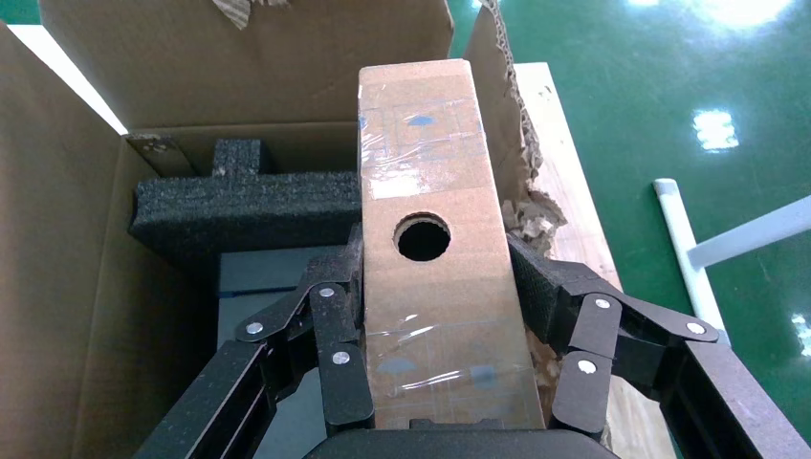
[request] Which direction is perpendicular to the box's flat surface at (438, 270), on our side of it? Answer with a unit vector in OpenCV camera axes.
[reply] (-0.04, -0.41, -0.91)
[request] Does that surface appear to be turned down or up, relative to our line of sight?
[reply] Up.
